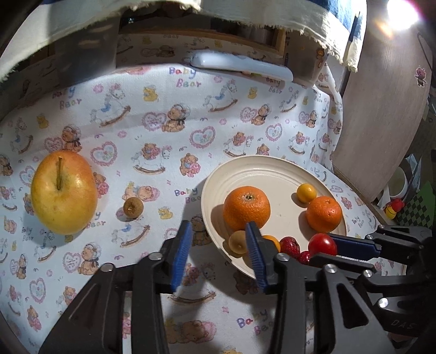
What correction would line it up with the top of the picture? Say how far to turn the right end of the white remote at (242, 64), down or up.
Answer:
Turn it 10 degrees up.
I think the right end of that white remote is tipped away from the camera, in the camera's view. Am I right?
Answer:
Yep.
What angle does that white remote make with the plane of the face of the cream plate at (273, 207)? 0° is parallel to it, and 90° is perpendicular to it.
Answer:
2 degrees.
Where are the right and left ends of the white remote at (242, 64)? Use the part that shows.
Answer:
(293, 78) and (189, 58)
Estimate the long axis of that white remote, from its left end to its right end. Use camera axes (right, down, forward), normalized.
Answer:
x=0.94, y=-0.10, z=0.31
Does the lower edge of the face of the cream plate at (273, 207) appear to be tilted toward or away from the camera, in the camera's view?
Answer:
Toward.
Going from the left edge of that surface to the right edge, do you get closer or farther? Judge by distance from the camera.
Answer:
Farther.
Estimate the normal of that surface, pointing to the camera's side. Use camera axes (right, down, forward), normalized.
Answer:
x=0.19, y=-0.71, z=-0.68
